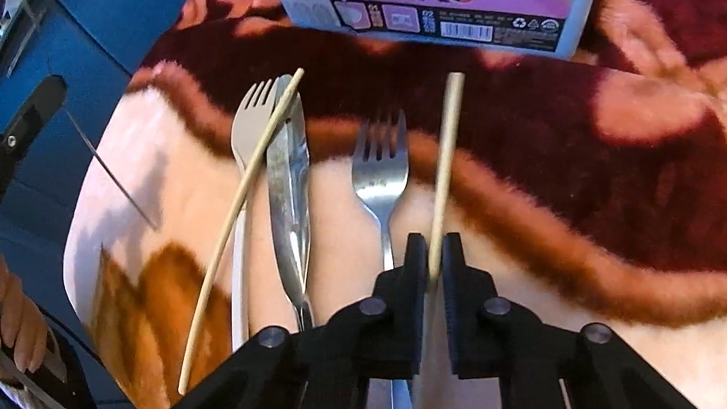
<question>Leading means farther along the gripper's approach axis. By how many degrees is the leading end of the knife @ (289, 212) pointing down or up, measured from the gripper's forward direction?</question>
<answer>Up by 51 deg</answer>
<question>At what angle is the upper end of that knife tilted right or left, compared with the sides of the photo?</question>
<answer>Left by 3 deg</answer>
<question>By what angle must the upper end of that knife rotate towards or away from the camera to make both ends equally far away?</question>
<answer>Turn it towards the camera by 20 deg</answer>
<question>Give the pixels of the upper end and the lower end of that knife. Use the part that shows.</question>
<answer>(290, 94) and (301, 329)</answer>
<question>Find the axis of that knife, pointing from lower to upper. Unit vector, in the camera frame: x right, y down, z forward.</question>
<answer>x=-0.11, y=-0.95, z=0.30</answer>
